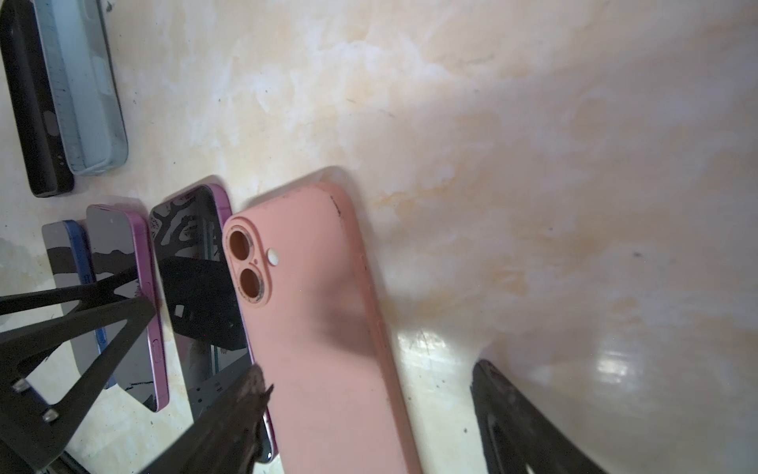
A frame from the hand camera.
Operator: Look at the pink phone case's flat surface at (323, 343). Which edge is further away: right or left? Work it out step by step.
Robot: Normal (right, down, forward): [-0.42, 0.18, -0.89]
Result: The left edge.
